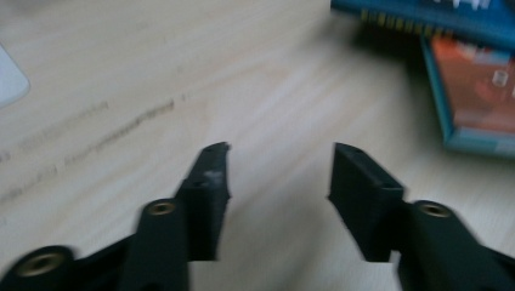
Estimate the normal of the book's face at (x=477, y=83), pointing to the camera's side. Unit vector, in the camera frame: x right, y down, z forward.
[-0.06, -0.56, -0.82]
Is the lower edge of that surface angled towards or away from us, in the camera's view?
Towards us
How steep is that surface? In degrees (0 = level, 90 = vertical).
4°
